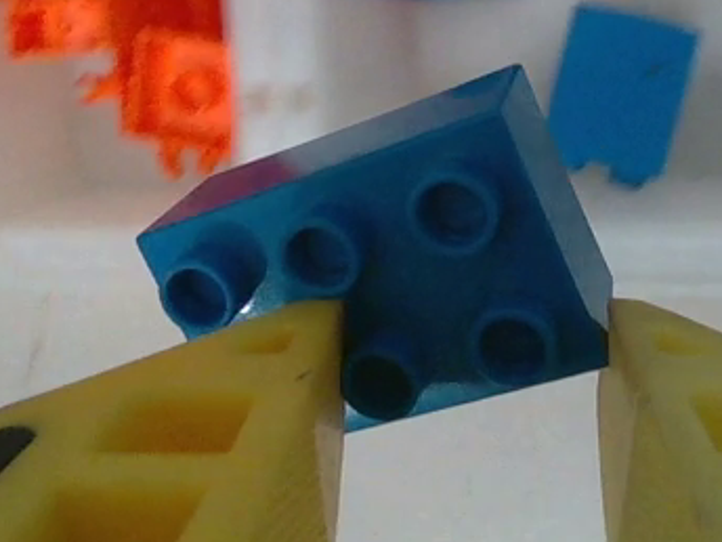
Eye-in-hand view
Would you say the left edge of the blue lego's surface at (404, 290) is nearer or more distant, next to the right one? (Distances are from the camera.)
More distant
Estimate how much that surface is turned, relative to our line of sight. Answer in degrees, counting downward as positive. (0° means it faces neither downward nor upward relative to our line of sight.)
28
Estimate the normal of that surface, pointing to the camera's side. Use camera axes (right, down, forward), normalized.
(-0.27, 0.43, -0.86)
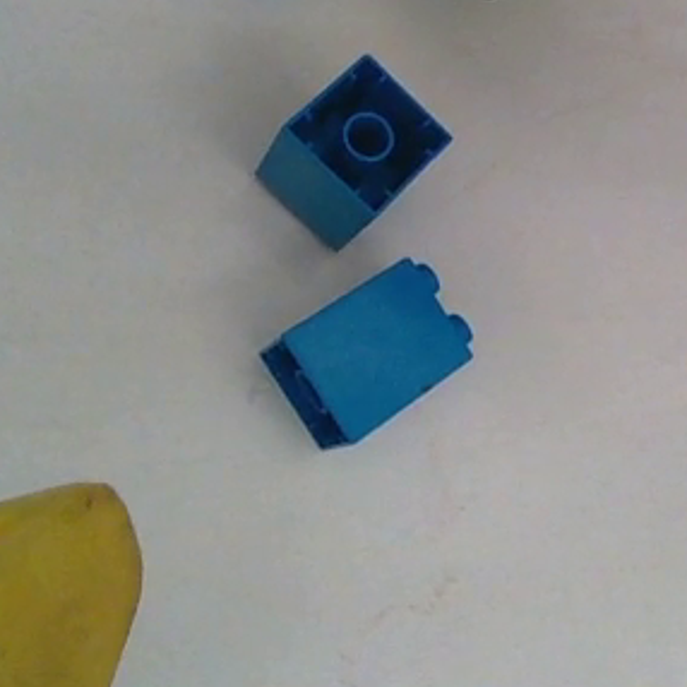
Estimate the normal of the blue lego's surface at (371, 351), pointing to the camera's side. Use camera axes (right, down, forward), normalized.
(0.23, -0.14, -0.96)
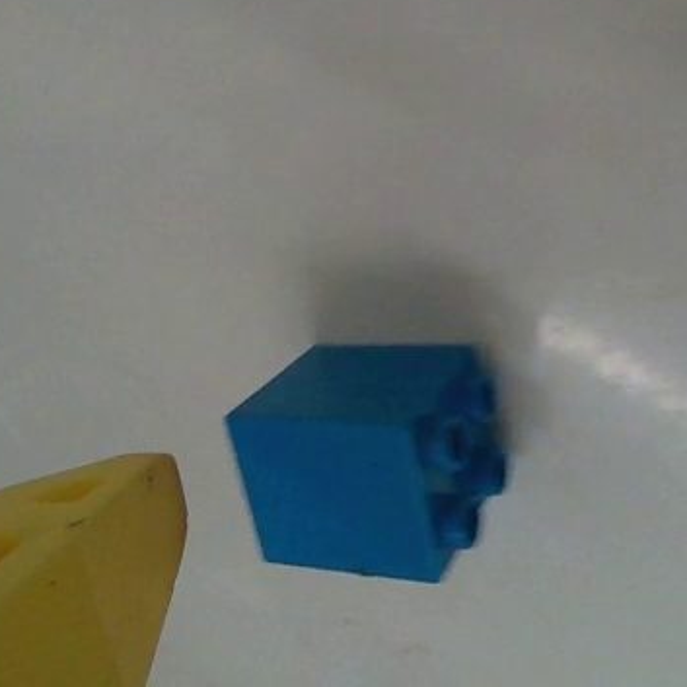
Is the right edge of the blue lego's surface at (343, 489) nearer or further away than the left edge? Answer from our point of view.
Nearer
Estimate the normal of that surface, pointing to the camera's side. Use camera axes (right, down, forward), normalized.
(-0.50, 0.40, -0.77)
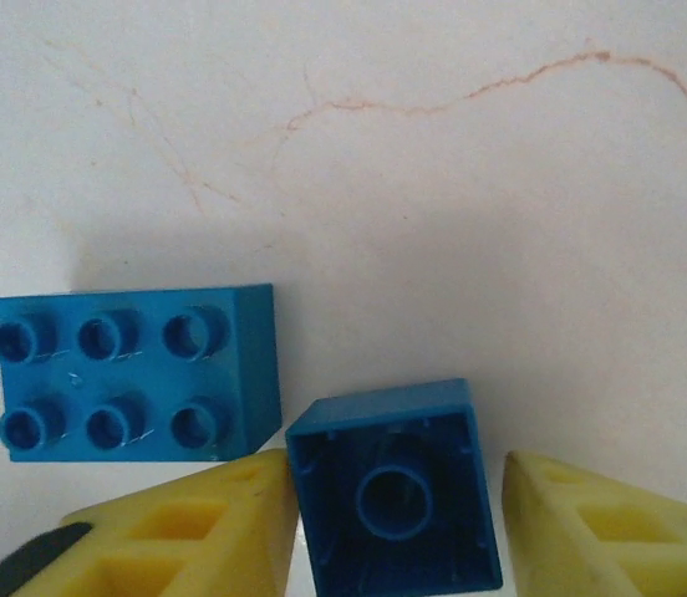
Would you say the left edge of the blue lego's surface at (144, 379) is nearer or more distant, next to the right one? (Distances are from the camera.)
More distant
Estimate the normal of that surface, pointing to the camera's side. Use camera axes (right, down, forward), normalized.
(-0.19, 0.08, -0.98)
